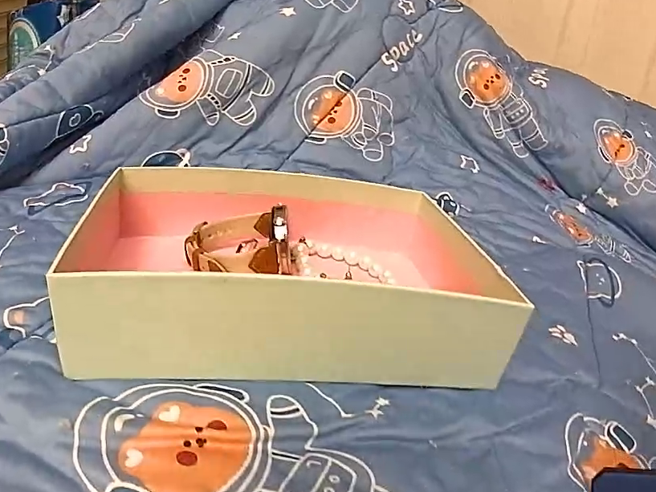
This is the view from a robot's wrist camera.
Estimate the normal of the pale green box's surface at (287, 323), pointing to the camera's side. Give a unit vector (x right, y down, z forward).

[0.18, 0.39, -0.90]

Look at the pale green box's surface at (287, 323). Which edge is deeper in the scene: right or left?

The right edge

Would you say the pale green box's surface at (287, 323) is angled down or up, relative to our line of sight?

Down

